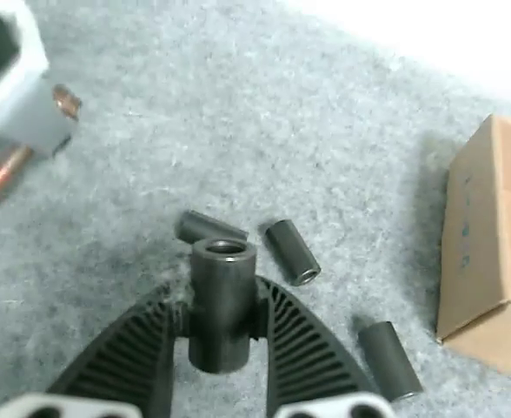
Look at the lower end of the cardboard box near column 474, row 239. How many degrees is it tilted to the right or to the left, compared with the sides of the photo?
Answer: To the left by 2°.
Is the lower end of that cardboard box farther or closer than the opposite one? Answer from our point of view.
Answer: Closer.
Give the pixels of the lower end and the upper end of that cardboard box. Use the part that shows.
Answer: column 470, row 365 and column 476, row 117
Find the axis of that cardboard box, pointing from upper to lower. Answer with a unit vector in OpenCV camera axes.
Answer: (-0.35, 0.72, -0.60)
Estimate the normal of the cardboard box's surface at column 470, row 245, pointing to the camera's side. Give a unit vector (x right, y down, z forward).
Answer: (-0.91, -0.40, 0.07)
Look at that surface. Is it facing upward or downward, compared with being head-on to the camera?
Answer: Upward.
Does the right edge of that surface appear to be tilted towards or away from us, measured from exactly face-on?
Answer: Towards us.
